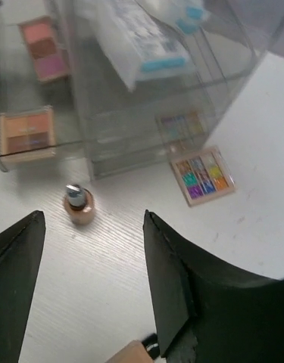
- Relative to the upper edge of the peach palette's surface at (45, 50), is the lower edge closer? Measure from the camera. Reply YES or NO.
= YES
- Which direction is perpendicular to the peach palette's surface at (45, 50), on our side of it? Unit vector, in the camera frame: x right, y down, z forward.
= x=0.08, y=-0.31, z=-0.95
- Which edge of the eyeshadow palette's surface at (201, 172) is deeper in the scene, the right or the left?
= the right edge
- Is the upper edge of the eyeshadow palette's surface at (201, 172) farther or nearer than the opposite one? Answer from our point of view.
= farther
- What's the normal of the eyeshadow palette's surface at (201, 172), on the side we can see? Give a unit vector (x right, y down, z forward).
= x=0.08, y=-0.38, z=-0.92
